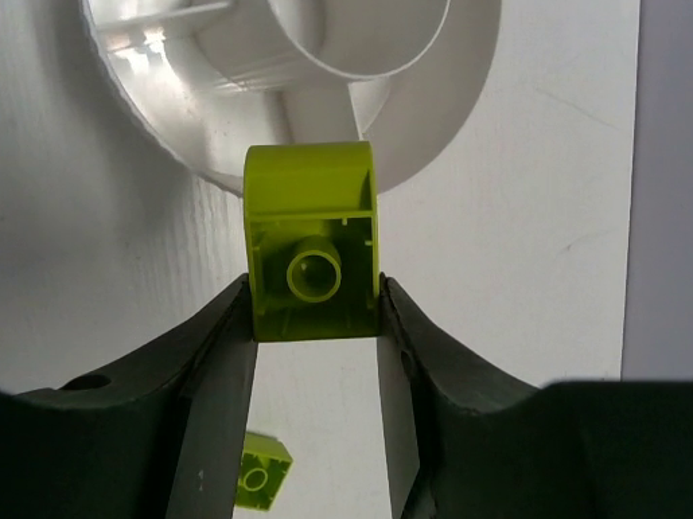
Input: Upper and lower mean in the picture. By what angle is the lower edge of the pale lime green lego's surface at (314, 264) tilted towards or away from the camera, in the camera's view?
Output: Away by 13 degrees
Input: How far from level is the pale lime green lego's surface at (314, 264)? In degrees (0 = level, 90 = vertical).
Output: 26 degrees
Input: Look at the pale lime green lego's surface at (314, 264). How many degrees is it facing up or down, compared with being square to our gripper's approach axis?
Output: Up by 42 degrees
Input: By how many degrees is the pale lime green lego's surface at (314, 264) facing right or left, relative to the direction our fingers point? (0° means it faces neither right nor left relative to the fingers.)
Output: 0 degrees
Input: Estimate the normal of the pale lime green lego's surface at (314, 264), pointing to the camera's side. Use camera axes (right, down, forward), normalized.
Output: [0.01, 0.22, -0.98]
